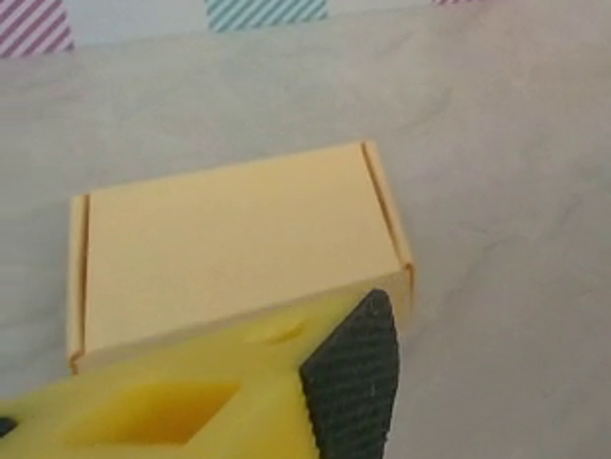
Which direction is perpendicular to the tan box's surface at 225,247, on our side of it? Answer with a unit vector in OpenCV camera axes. [-0.08, -0.66, -0.75]
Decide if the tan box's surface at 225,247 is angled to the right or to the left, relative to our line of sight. To the left.
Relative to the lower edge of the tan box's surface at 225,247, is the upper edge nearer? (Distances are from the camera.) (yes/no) No.
